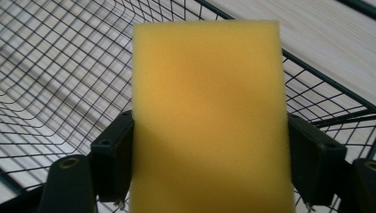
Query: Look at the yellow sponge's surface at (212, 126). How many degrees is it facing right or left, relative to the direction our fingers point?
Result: 0 degrees
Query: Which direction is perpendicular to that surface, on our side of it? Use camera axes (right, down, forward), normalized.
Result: [0.01, -0.08, -1.00]
